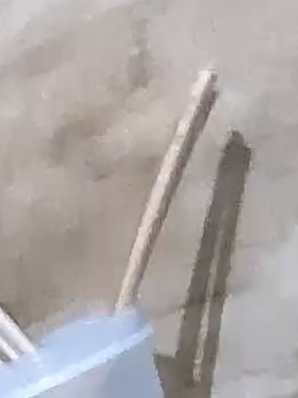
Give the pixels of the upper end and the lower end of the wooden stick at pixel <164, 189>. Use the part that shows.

<215, 69> and <120, 312>

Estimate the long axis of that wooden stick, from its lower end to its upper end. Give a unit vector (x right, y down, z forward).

[0.30, -0.92, 0.26]

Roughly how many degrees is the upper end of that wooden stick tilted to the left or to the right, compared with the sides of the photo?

21 deg to the right

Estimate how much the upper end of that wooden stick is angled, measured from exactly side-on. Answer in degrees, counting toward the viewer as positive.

-17

